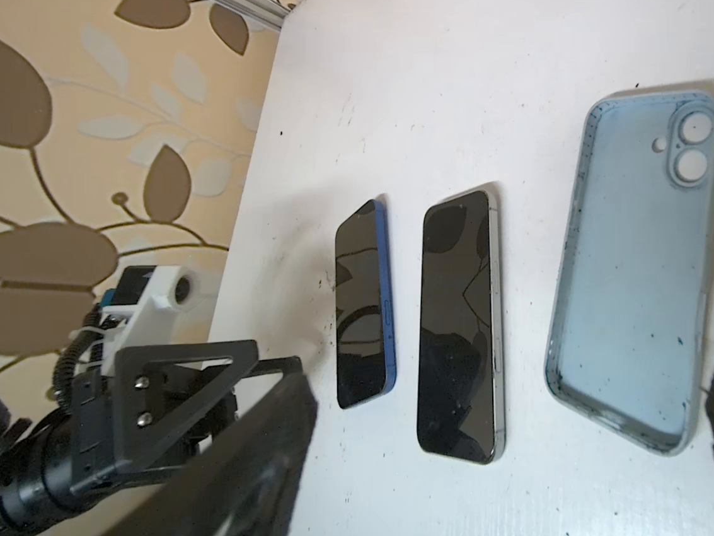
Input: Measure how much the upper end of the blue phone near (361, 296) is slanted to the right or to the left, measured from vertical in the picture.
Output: to the left by 1 degree
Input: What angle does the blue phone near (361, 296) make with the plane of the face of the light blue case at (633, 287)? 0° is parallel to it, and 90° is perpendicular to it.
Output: 1 degree
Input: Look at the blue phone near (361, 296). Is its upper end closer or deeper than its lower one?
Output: deeper
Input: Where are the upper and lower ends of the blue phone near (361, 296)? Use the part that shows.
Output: (360, 199) and (362, 405)
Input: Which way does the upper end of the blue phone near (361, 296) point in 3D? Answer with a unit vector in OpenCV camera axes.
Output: (-0.04, -0.96, 0.29)
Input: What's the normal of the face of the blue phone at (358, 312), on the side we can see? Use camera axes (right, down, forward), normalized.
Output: (-0.87, -0.11, -0.49)
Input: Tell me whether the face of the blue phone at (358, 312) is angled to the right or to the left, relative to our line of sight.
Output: to the left
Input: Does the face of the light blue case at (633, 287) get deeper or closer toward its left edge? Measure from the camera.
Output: deeper
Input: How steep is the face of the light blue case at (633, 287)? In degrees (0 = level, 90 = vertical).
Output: 0 degrees
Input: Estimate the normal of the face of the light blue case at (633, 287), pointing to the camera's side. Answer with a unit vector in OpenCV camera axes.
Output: (-0.87, -0.13, -0.48)
